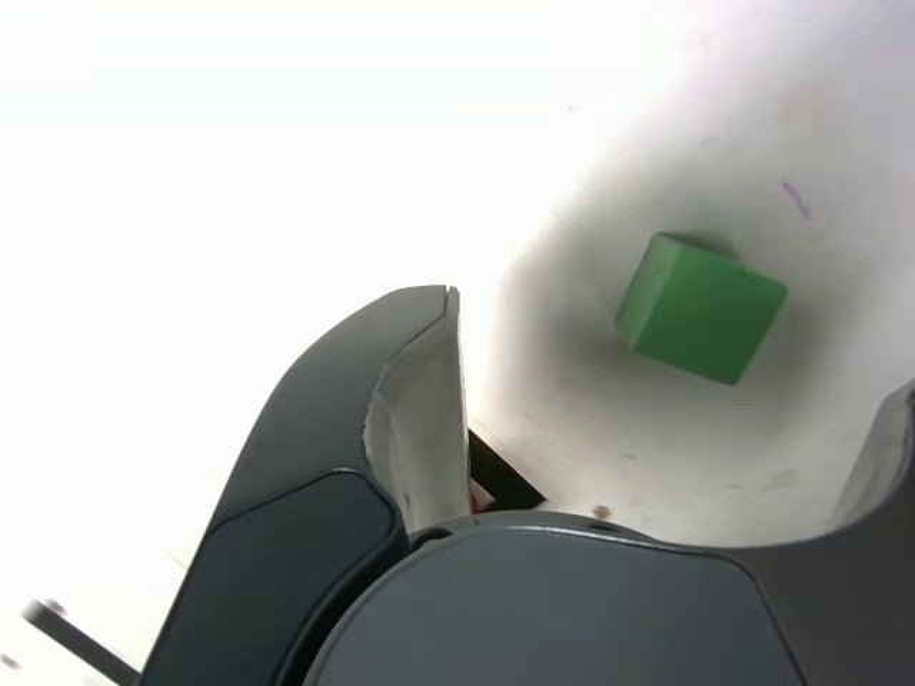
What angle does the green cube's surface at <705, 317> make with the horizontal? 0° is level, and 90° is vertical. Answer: 1 degree
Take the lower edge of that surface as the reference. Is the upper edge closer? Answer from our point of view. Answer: yes
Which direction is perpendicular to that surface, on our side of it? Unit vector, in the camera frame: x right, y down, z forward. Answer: [-0.11, 0.31, -0.95]
